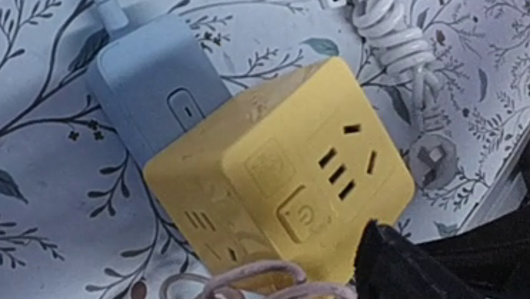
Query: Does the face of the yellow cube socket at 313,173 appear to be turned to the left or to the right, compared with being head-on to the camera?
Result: To the right
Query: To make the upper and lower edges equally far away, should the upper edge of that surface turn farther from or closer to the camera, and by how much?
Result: Turn it closer to the camera by 5 deg
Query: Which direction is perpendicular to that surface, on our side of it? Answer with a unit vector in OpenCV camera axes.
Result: x=0.55, y=-0.10, z=-0.83
